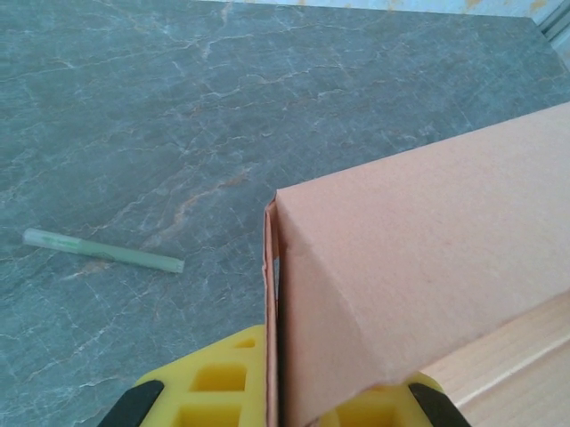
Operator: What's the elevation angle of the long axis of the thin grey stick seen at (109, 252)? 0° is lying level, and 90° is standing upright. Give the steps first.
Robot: Ends: left (22, 235); right (183, 267)
Axis, right to left (right, down, forward): [-0.95, -0.23, -0.20]
Up: [0.26, -0.40, -0.88]
Result: 1°
